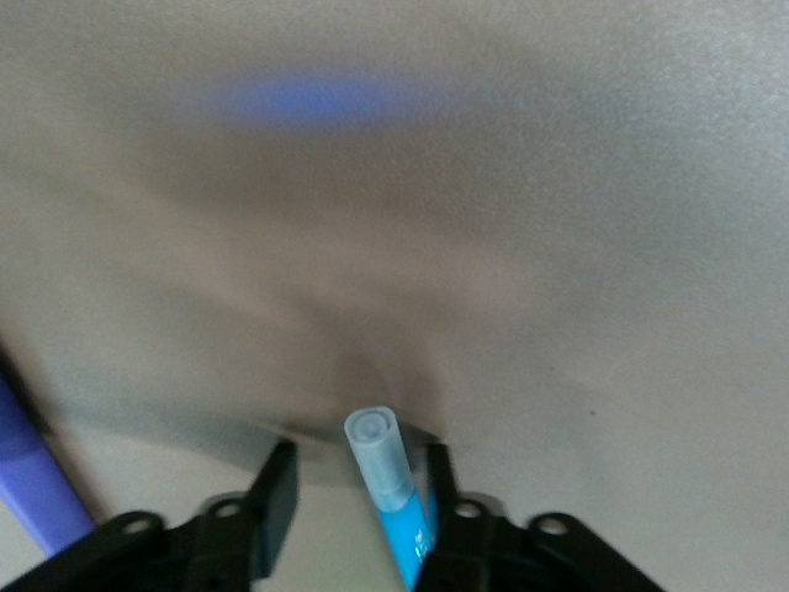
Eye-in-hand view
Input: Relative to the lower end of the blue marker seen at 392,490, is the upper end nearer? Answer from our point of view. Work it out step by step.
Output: Ends: upper 364,408; lower 425,583
Axis, lower to upper (right, down, forward): x=-0.24, y=-0.88, z=-0.41
Result: yes
